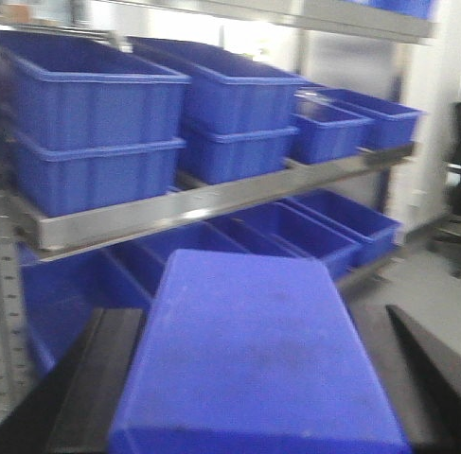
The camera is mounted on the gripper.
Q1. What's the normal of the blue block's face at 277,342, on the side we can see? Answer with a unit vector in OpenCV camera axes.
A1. [0.04, -0.92, -0.39]

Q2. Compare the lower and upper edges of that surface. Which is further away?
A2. upper

